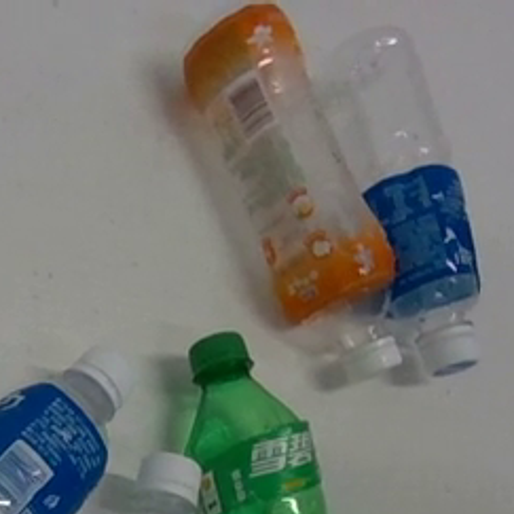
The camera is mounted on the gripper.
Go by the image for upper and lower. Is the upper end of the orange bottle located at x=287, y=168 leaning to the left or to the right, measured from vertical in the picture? To the left.
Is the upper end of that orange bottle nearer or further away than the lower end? Further away.
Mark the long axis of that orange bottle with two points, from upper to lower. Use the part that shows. x=227, y=16 and x=342, y=307
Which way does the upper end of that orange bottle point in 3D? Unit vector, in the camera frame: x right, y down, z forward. [-0.37, -0.89, 0.27]
